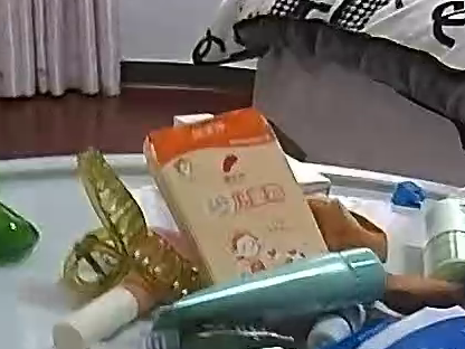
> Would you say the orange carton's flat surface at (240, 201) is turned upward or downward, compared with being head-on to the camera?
upward
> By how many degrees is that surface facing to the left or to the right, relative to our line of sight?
12 degrees to the right
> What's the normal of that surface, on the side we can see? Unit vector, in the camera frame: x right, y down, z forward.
[0.19, -0.40, -0.90]
